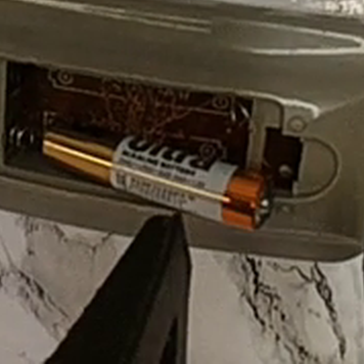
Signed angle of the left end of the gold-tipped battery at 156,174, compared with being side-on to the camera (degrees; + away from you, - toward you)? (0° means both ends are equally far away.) 17
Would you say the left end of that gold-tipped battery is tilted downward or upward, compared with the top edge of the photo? upward
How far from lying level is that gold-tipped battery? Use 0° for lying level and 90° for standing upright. 3 degrees
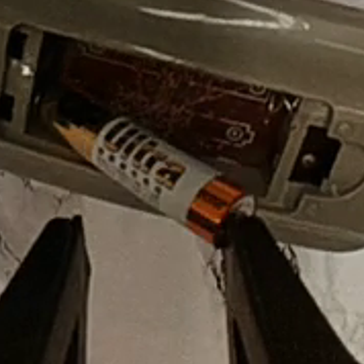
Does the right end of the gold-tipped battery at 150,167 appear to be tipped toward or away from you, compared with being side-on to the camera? toward me
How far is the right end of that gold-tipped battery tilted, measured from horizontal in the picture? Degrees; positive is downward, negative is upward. 30
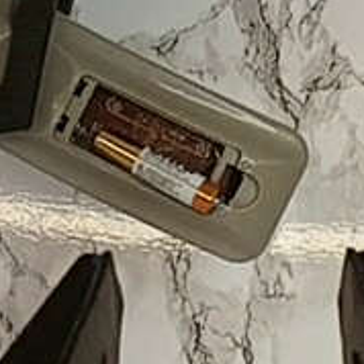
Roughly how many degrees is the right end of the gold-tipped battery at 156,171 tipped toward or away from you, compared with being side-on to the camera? toward me by 4 degrees
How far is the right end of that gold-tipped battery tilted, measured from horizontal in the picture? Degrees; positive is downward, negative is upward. 28
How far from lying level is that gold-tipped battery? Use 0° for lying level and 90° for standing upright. 8 degrees
